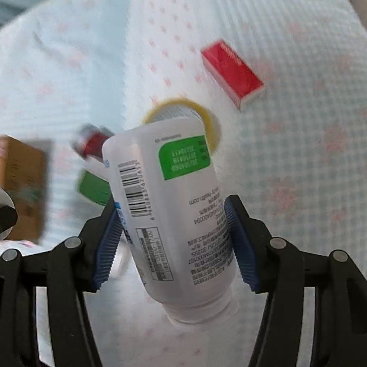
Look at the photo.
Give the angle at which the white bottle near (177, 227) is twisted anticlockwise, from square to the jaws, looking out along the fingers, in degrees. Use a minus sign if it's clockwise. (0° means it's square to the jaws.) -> 15
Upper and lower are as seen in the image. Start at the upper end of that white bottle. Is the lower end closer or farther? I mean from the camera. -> Farther
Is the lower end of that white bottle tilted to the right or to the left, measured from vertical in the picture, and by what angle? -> Right by 15 deg
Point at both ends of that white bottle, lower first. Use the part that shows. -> (206, 327) and (151, 123)
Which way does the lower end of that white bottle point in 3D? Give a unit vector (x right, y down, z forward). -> [0.24, 0.95, 0.19]
